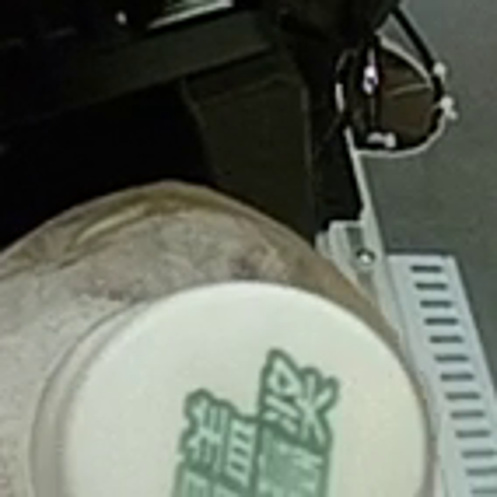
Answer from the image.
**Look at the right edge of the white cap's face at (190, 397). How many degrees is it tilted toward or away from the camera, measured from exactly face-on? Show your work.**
Normal (right, down, forward): x=0.00, y=-0.42, z=-0.91
Result: Toward by 2 degrees.

